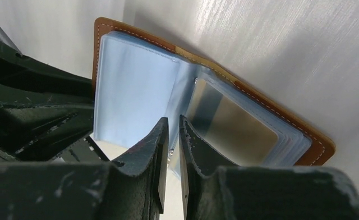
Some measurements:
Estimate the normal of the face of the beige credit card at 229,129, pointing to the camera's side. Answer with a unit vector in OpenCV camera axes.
[-0.66, 0.36, -0.66]

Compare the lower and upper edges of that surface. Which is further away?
Lower

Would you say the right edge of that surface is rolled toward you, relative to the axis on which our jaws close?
Yes

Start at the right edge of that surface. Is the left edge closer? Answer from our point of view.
No

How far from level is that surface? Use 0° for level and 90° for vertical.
1 degree

